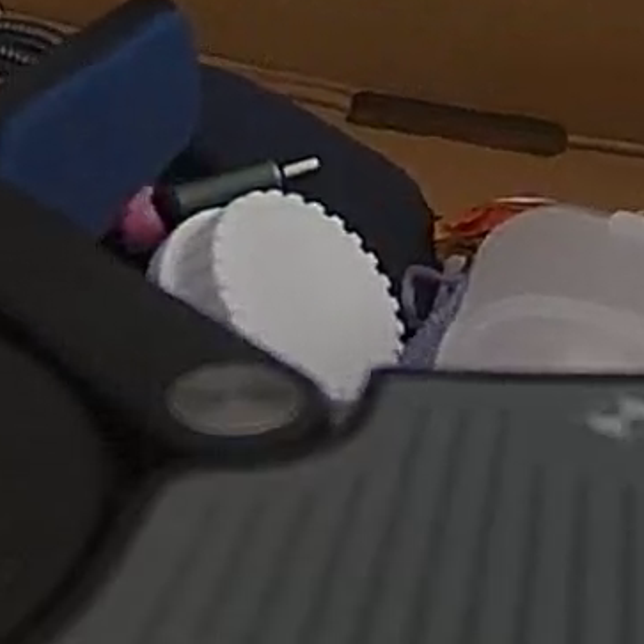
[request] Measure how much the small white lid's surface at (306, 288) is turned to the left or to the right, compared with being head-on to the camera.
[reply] 35 degrees to the right
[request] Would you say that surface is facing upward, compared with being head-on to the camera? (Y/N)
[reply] Y
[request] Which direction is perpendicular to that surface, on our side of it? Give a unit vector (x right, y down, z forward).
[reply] x=0.53, y=-0.41, z=-0.74
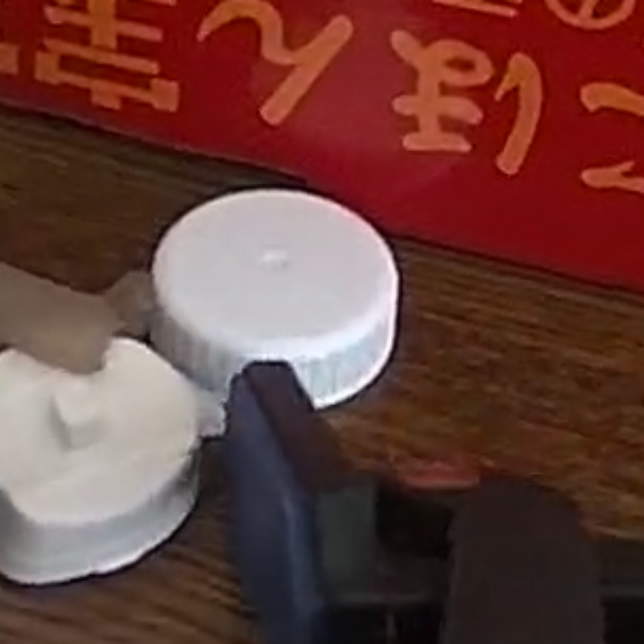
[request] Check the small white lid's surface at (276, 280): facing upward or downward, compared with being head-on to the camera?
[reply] Upward
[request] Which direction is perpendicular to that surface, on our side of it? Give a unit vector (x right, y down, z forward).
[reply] x=0.10, y=-0.66, z=-0.74
